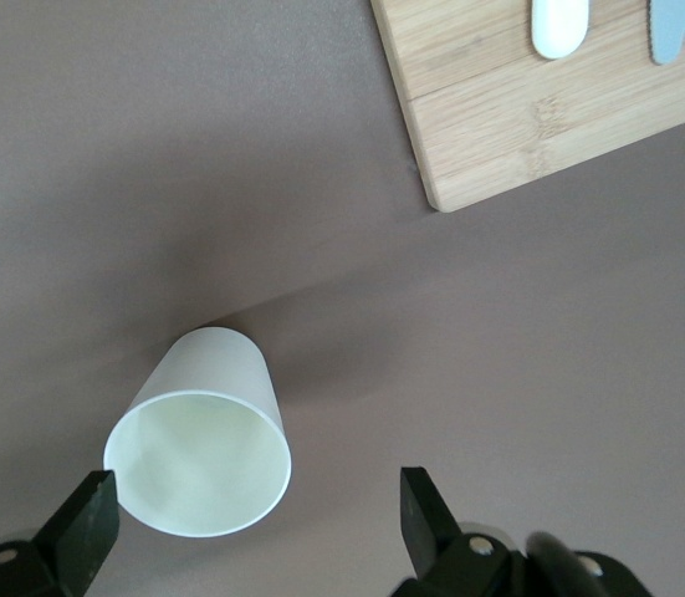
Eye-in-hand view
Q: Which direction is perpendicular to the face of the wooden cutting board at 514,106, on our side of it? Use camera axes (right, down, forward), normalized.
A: [0.14, 0.36, -0.92]
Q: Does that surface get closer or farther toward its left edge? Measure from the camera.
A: Closer
